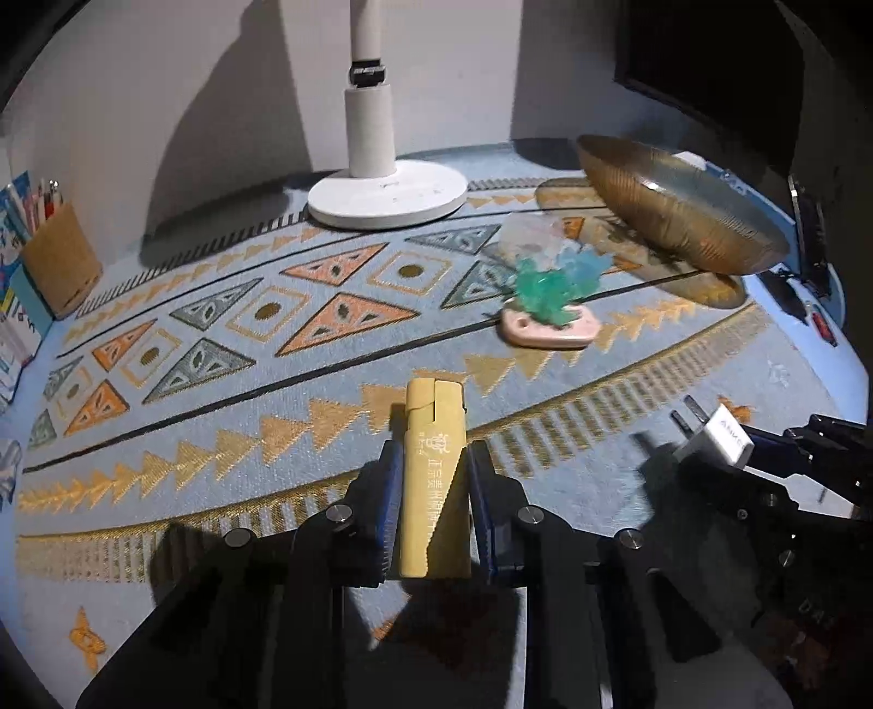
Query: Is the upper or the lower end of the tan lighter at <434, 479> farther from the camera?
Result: upper
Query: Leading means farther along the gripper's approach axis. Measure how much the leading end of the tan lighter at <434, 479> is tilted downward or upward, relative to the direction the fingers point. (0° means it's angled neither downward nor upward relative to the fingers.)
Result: 39 degrees up
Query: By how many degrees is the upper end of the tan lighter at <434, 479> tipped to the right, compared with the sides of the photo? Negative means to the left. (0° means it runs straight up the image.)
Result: 1
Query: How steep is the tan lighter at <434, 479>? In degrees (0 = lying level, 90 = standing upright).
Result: 3 degrees
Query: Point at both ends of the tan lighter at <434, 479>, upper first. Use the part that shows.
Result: <435, 378> and <432, 578>
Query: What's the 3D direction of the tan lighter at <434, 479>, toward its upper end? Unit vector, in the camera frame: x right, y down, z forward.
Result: x=0.01, y=-0.80, z=0.61
